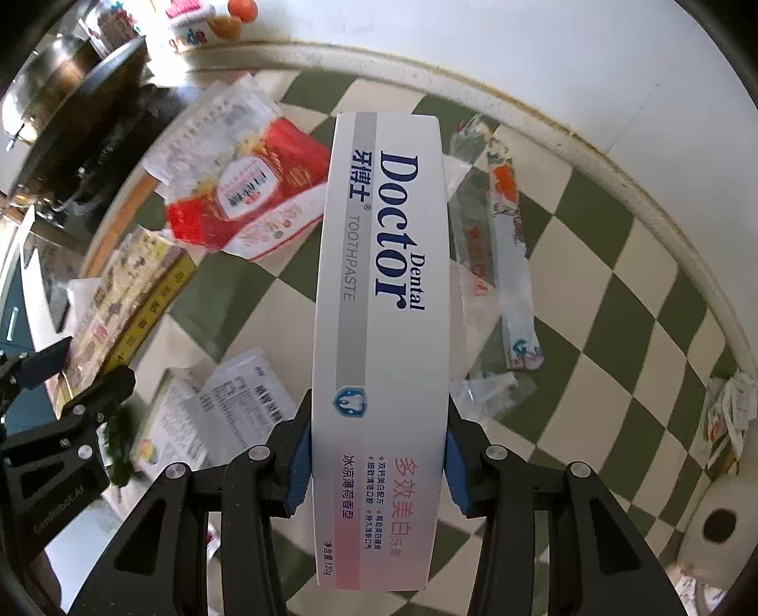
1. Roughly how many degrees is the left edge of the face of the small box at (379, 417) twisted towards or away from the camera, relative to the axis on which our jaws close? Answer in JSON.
{"direction": "towards", "degrees": 2}
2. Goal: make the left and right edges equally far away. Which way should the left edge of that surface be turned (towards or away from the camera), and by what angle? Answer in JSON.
{"turn": "away", "degrees": 3}
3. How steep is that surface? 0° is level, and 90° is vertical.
5 degrees
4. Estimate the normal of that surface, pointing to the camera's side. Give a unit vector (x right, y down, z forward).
x=0.05, y=-0.17, z=-0.99
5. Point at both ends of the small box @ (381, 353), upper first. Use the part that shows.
(392, 113) and (367, 590)
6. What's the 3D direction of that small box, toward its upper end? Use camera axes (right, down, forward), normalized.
x=0.05, y=-0.99, z=0.15
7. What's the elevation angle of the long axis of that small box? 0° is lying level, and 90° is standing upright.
3 degrees
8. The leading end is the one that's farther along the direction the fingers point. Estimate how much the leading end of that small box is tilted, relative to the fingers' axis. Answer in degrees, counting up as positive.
70
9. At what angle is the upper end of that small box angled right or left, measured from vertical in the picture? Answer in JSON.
{"direction": "right", "degrees": 3}
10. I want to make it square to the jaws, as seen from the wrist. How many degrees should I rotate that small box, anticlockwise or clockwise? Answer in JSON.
{"turn": "anticlockwise", "degrees": 3}
